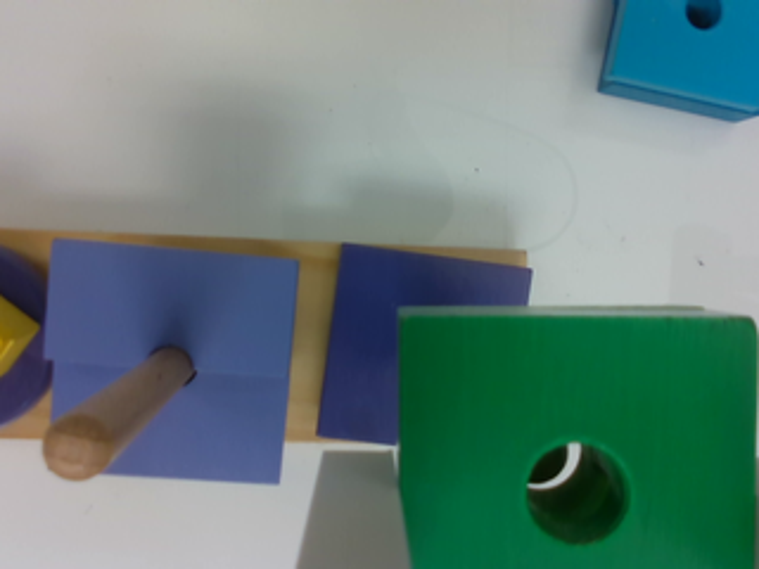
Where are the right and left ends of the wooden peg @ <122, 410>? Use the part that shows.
<186, 354> and <53, 470>
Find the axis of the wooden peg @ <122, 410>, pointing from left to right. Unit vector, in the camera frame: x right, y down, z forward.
(-0.06, -0.08, 0.99)
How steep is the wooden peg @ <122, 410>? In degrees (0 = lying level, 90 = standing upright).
88 degrees
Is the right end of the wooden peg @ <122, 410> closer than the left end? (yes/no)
no
